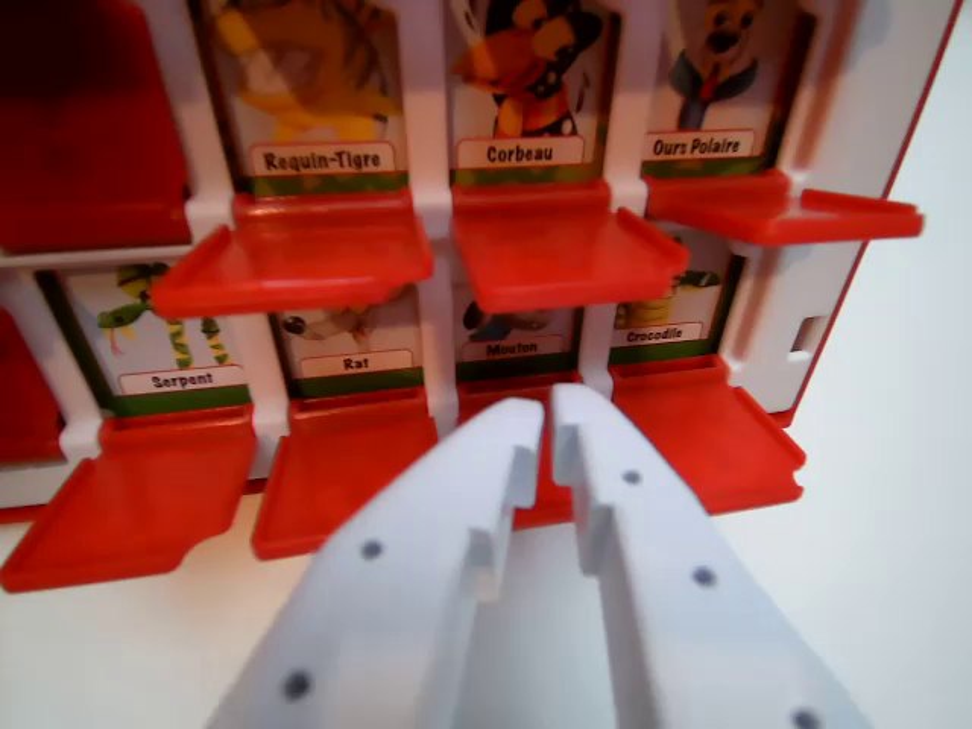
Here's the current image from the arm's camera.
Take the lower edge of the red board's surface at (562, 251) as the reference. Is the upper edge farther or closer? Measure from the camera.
Farther
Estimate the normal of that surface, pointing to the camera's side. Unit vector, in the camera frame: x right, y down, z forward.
[-0.01, -0.87, -0.49]
